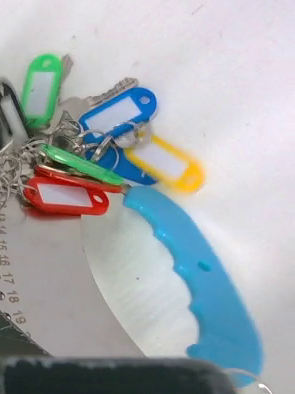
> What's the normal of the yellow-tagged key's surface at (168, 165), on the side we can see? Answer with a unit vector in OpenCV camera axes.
[0.11, -0.15, -0.98]
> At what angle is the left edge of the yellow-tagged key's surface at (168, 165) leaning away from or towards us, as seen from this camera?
9 degrees towards us.
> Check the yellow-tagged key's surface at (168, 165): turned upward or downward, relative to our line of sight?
Upward.
